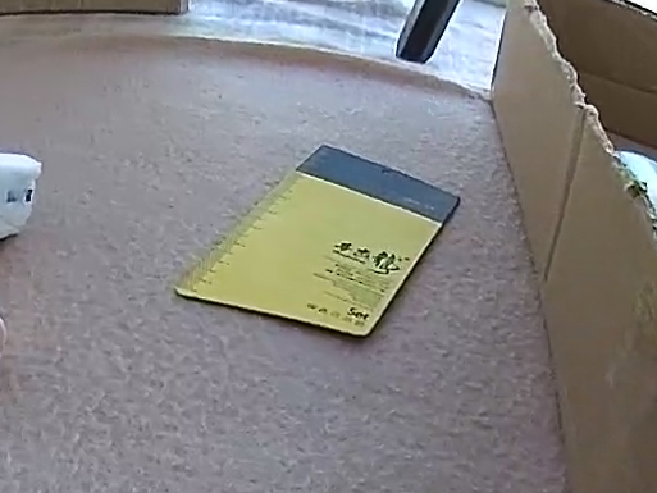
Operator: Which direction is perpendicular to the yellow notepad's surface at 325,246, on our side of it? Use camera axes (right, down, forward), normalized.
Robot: [0.12, -0.82, -0.56]
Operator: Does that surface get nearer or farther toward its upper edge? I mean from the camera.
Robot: Farther
